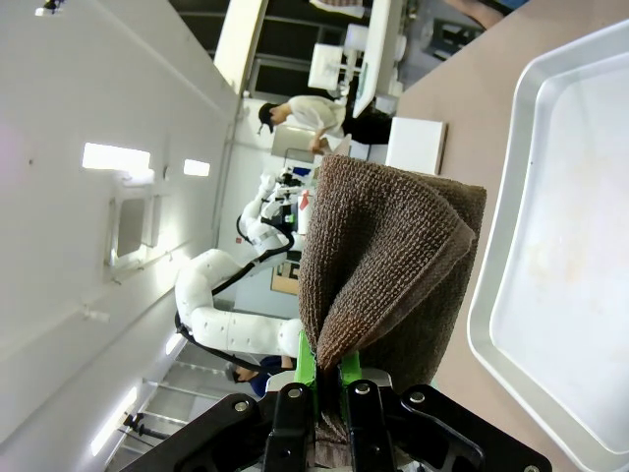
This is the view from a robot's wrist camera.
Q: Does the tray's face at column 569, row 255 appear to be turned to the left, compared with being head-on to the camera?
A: yes
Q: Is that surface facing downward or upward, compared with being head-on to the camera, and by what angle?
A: 13° up
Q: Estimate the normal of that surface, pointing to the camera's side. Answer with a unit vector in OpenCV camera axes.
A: (-0.98, -0.17, -0.08)
